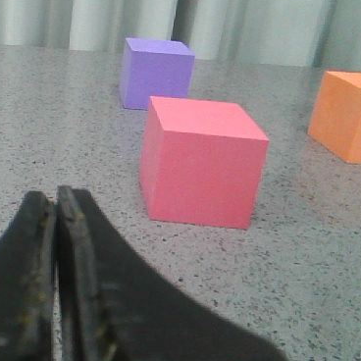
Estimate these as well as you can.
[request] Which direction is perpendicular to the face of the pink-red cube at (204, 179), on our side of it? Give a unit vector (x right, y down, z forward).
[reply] x=0.14, y=0.48, z=-0.87
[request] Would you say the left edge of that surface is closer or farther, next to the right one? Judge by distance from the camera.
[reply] Closer
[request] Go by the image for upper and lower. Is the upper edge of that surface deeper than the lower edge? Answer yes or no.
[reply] No
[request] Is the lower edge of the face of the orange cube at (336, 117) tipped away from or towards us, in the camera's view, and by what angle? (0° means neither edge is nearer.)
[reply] Towards by 2 degrees
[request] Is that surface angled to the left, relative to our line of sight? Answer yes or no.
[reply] Yes
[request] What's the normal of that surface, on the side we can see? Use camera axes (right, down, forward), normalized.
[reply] x=-0.94, y=0.00, z=-0.35
